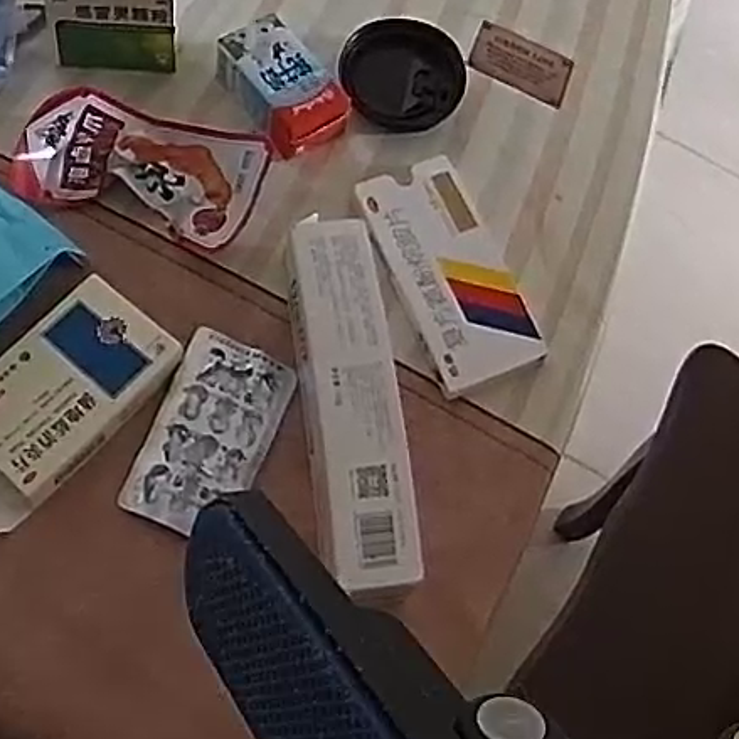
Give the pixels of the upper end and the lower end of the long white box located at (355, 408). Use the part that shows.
(325, 214) and (371, 602)

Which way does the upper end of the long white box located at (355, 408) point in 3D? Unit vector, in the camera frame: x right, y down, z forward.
(-0.15, -0.90, 0.42)

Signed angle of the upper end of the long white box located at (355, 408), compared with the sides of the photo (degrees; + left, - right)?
7

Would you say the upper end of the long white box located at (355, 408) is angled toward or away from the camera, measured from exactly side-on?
away

